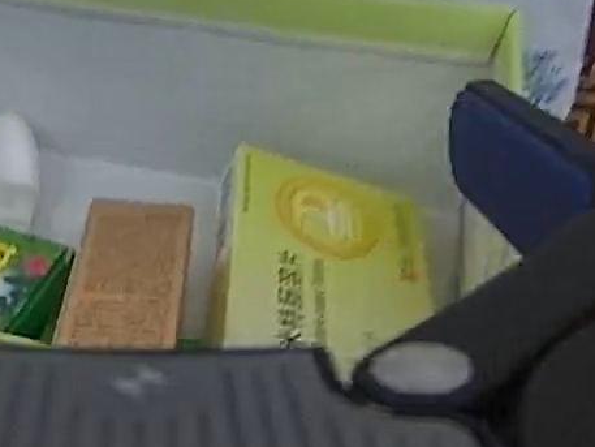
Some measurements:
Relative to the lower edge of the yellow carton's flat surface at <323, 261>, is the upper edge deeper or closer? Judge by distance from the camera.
deeper
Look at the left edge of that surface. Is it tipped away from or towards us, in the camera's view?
towards
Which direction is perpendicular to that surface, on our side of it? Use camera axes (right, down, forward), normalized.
(0.38, -0.67, -0.64)
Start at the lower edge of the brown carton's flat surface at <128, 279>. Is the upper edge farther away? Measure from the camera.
yes
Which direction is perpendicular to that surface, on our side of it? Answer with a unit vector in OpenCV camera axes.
(0.09, -0.74, -0.66)
